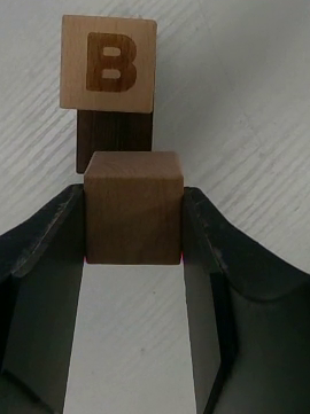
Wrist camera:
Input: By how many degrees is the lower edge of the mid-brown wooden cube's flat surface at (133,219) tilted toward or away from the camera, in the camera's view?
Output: 23° away from the camera
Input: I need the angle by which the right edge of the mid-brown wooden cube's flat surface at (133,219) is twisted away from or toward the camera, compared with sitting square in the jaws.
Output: 1° away from the camera
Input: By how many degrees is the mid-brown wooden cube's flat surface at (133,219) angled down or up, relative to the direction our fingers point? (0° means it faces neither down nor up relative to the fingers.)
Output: 37° up
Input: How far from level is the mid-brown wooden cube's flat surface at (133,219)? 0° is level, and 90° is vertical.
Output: 6°
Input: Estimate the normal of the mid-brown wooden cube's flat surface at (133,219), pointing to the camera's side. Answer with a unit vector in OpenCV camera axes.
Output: x=0.03, y=0.37, z=-0.93
